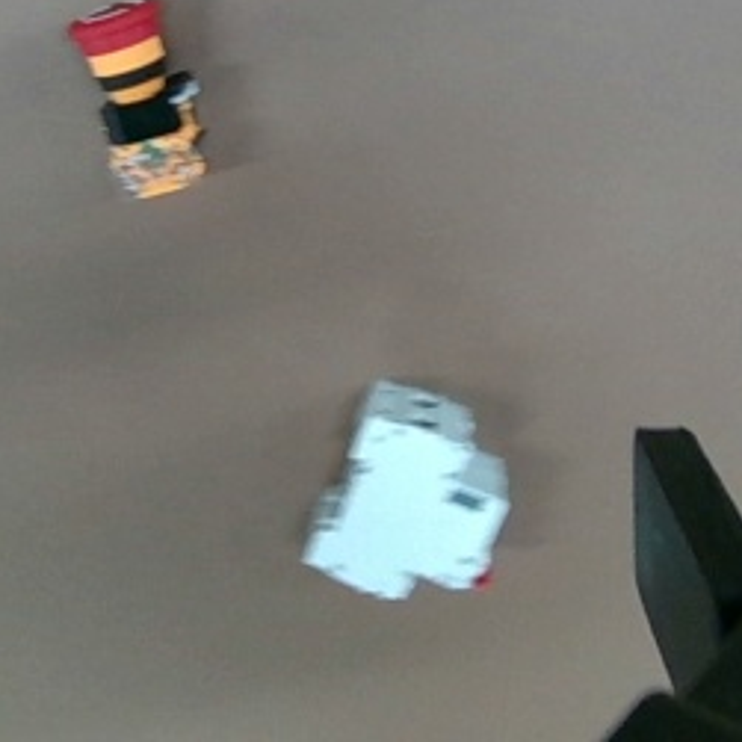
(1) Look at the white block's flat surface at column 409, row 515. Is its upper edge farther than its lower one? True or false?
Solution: false
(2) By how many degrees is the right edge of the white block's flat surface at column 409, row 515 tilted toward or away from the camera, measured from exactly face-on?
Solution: 0 degrees
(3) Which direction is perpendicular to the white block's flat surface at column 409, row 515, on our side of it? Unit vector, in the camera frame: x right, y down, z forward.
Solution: x=-0.04, y=0.42, z=-0.91
